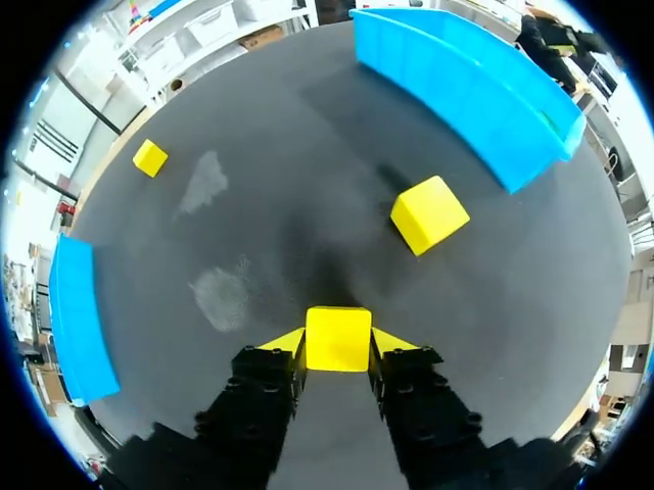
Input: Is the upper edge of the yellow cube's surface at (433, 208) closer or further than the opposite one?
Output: further
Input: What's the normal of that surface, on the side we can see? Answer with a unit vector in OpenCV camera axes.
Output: [-0.14, -0.22, -0.97]
